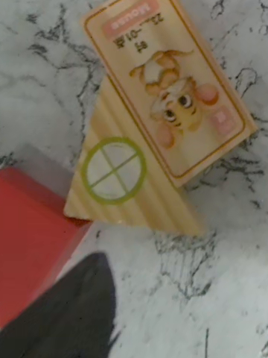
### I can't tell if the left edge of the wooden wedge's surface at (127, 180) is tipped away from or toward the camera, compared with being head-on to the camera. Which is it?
away

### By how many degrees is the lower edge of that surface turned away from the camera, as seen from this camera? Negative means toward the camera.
5

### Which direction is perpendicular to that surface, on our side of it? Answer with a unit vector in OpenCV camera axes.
x=-0.23, y=0.09, z=-0.97

